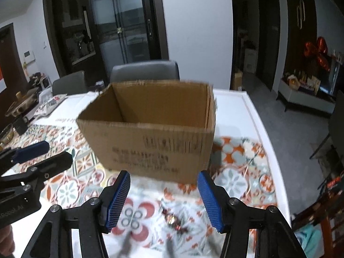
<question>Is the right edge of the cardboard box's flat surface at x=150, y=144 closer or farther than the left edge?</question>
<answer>Closer.</answer>
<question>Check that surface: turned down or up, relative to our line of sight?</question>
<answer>Down.</answer>
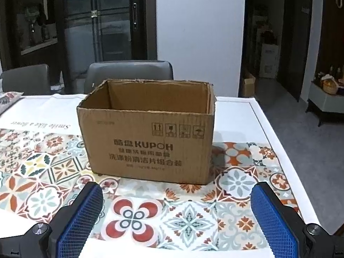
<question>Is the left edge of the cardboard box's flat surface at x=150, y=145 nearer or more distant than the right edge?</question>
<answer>More distant.</answer>
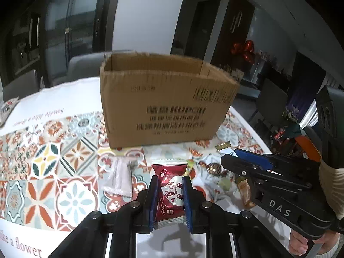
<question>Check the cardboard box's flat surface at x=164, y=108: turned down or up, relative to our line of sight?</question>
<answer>Down.</answer>
